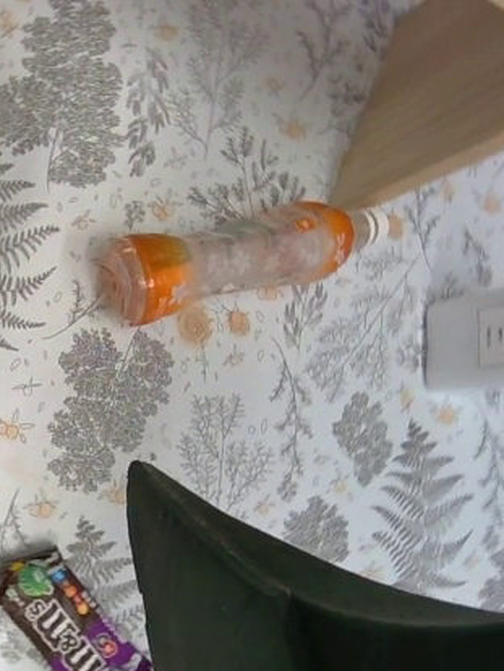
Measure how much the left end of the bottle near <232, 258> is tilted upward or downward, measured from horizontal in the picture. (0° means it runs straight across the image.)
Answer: 13° down
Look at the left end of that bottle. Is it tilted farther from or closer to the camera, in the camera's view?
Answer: Closer
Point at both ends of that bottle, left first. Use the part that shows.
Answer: <100, 289> and <387, 223>
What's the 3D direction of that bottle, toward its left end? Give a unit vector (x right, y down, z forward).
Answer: x=-0.79, y=0.21, z=-0.58
